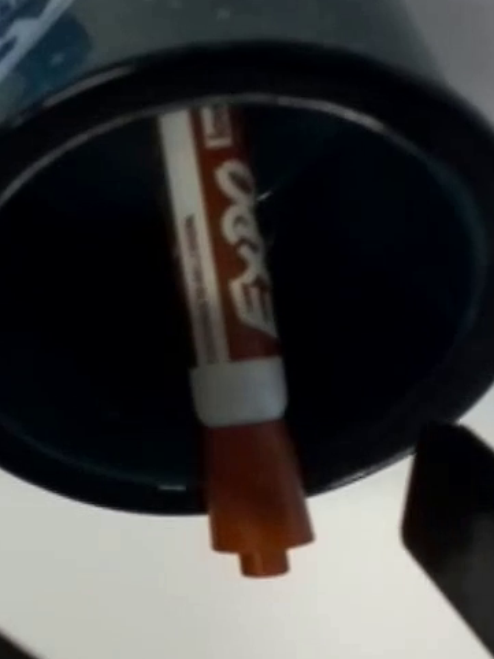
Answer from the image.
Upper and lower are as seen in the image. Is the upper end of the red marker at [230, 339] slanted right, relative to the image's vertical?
no
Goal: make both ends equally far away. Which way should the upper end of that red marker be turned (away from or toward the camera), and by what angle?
turn it 1° toward the camera
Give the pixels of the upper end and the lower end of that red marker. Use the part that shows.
[197, 106] and [264, 575]
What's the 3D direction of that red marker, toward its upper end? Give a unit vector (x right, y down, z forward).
(-0.14, -0.99, 0.02)
